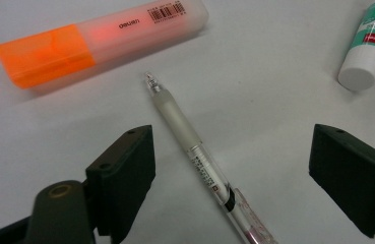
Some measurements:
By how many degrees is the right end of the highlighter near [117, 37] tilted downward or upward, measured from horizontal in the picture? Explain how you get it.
Ends: right [207, 12]; left [3, 68]
Result: upward by 15°
